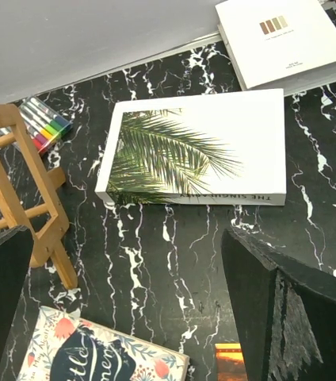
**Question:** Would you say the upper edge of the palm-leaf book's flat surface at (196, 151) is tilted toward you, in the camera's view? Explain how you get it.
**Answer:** Normal (right, down, forward): x=-0.22, y=-0.45, z=-0.87
Result: no

